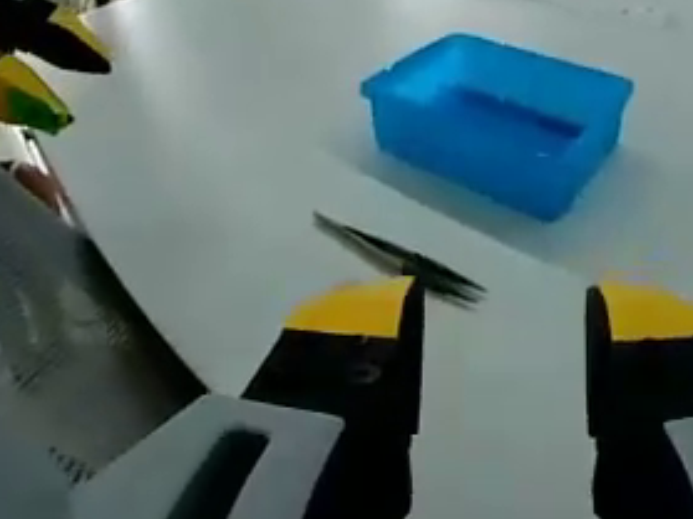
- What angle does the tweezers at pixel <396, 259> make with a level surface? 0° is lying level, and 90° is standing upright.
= 0 deg.
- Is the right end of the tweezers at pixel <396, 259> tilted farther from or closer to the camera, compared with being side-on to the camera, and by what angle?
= Closer by 28 deg.
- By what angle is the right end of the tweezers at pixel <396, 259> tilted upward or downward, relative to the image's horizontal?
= Down by 25 deg.
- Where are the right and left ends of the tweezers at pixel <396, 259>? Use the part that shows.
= <482, 297> and <311, 216>
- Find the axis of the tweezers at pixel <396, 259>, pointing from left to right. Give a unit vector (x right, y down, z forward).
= [0.75, 0.40, -0.53]
